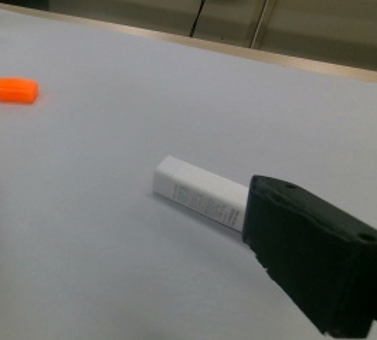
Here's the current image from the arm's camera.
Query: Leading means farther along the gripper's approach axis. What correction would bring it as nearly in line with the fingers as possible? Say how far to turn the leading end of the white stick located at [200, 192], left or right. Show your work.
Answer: Ends: left [155, 172]; right [250, 215]
Axis, right to left (right, down, forward): (-0.89, -0.40, 0.20)
Fingers: (-0.30, -0.30, 0.91)
Result: turn it 54° right
